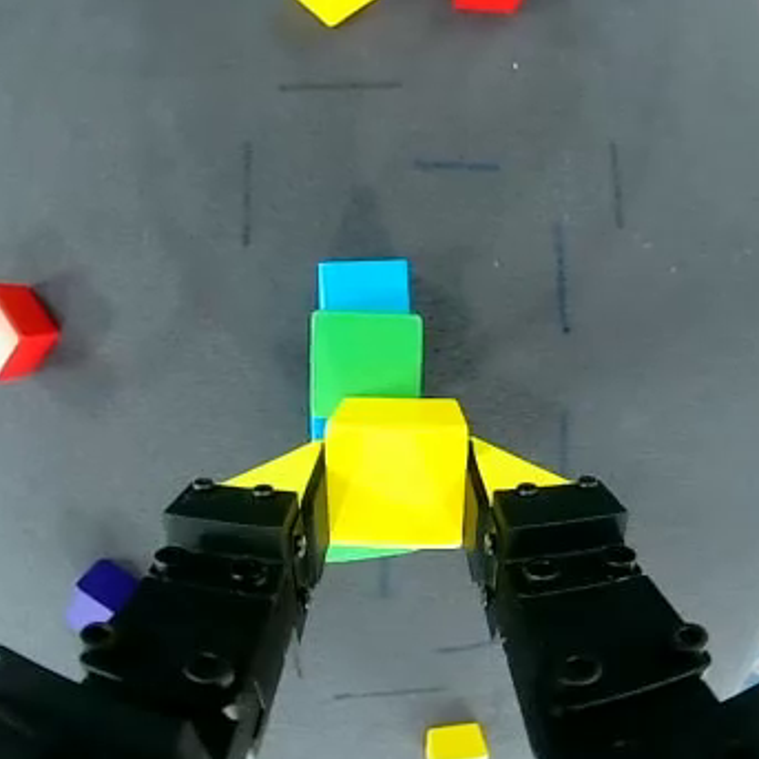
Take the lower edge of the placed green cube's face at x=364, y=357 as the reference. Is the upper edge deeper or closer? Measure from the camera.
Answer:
Closer
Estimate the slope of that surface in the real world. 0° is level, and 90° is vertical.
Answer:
2 degrees
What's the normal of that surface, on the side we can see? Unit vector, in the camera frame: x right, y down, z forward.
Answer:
[0.02, 0.20, -0.98]
